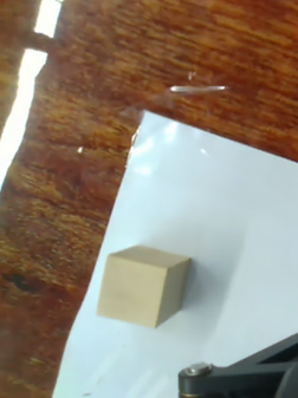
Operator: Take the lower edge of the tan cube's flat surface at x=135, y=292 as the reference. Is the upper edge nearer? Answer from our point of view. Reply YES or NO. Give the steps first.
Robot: Normal (right, down, forward): x=-0.39, y=0.11, z=-0.91
Result: YES
